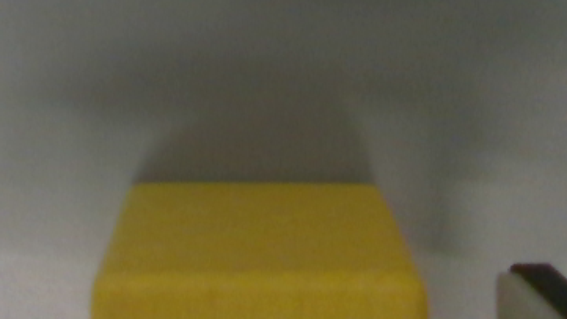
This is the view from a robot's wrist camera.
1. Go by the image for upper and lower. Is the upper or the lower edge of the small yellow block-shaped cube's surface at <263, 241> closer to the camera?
Lower.
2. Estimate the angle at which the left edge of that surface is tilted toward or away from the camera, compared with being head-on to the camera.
0°.
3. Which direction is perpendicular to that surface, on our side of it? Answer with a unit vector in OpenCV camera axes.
x=0.00, y=-0.95, z=-0.30
